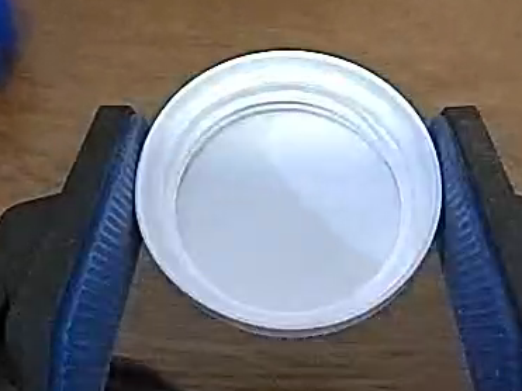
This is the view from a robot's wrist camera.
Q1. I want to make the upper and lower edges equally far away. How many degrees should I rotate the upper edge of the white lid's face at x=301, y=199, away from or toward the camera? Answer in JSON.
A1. {"turn": "toward", "degrees": 11}

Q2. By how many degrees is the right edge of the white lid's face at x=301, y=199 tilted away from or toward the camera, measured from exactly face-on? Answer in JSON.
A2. {"direction": "toward", "degrees": 3}

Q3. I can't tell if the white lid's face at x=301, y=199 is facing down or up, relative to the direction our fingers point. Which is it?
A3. Up.

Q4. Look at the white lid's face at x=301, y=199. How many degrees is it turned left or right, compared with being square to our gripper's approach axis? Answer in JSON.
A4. {"direction": "left", "degrees": 6}

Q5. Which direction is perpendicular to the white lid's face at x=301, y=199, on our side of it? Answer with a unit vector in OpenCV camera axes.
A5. (-0.10, -0.19, -0.98)

